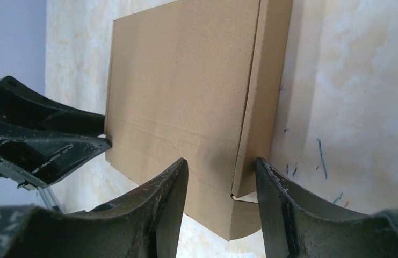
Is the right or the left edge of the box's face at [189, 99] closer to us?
right
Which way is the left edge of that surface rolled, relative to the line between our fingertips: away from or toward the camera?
away
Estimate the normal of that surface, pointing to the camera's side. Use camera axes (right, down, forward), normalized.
x=-0.73, y=-0.01, z=-0.69
